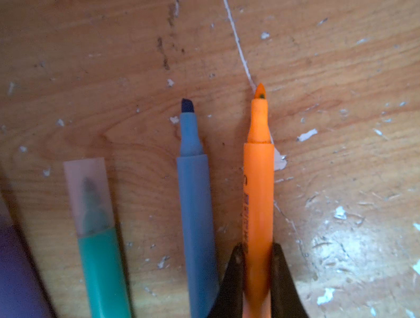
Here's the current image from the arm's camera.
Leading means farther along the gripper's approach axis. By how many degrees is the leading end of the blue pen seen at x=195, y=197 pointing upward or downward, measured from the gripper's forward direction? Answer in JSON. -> {"direction": "up", "degrees": 66}
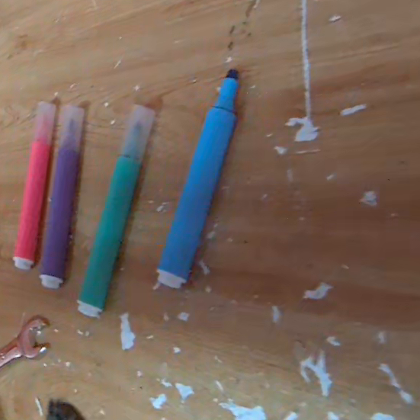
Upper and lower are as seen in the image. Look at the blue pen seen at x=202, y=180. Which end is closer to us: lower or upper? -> The lower end
